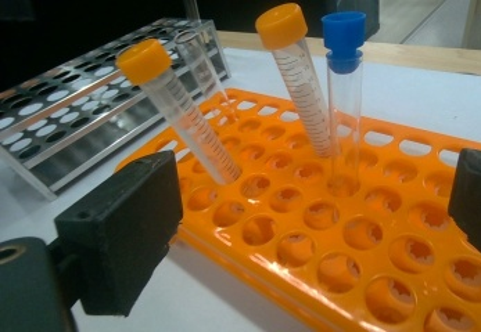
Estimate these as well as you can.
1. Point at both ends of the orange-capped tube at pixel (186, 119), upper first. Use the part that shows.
(132, 46) and (232, 182)
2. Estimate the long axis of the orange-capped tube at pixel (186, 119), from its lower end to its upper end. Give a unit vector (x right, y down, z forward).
(-0.43, -0.64, -0.63)
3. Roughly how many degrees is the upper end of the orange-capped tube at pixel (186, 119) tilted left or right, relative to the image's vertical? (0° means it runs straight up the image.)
37 deg left
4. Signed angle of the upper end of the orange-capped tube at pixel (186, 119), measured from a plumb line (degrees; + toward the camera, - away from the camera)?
-1
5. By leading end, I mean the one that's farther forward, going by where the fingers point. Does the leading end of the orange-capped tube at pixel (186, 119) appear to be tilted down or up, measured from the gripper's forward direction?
down
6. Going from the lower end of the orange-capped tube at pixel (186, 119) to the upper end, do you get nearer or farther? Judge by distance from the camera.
nearer
